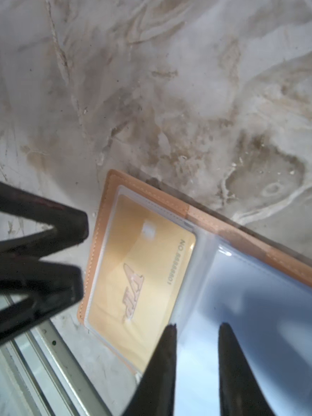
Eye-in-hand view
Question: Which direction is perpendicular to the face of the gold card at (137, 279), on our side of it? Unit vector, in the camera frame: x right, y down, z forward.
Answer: [-0.60, 0.07, -0.79]

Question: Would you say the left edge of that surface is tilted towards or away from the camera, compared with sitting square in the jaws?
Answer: Away.

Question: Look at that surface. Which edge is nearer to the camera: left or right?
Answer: Right.

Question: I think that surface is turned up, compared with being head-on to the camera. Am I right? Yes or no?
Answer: No.

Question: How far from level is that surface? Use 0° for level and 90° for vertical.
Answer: 3°.

